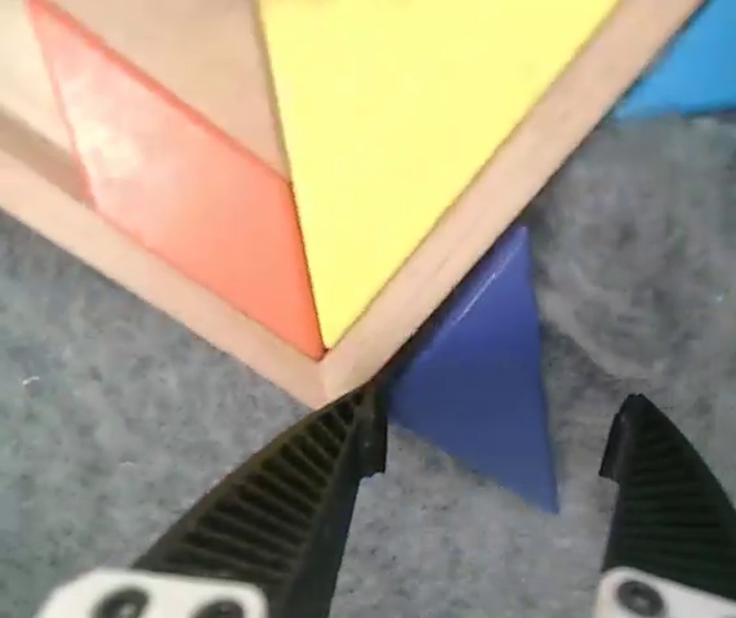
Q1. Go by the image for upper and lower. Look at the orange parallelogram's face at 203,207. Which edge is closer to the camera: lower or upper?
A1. the upper edge

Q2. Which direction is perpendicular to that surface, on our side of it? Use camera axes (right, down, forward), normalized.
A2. [-0.05, 0.35, -0.93]

